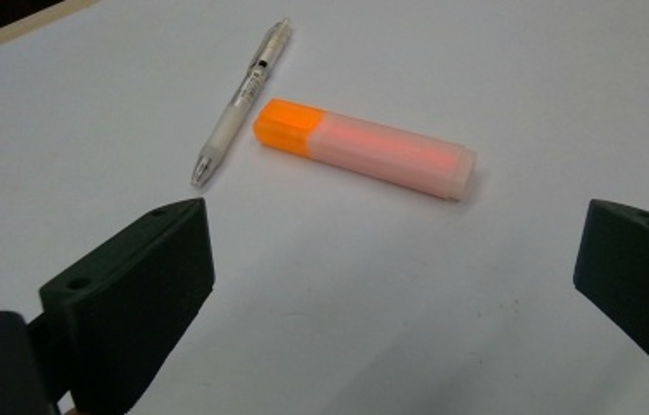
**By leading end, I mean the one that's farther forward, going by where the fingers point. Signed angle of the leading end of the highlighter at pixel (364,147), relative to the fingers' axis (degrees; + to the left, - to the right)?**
67

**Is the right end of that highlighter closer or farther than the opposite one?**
closer

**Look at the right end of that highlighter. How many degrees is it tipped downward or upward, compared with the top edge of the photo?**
16 degrees downward

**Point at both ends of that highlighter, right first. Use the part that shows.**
(469,178) and (256,116)

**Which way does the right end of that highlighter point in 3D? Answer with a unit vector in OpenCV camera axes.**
(0.87, 0.31, -0.39)

